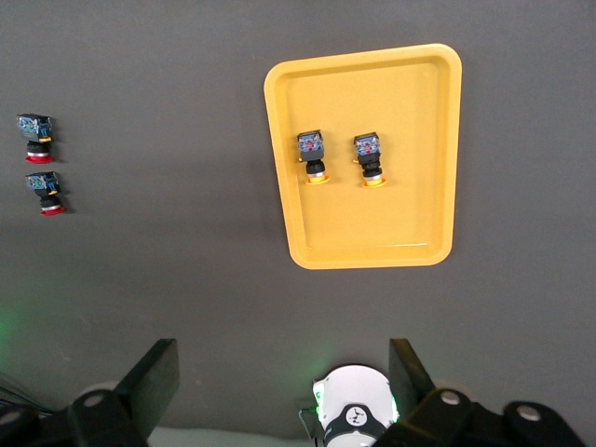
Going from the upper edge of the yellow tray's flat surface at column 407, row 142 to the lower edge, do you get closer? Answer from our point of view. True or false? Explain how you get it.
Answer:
Normal (right, down, forward): (-0.14, 0.44, -0.89)
Result: False.
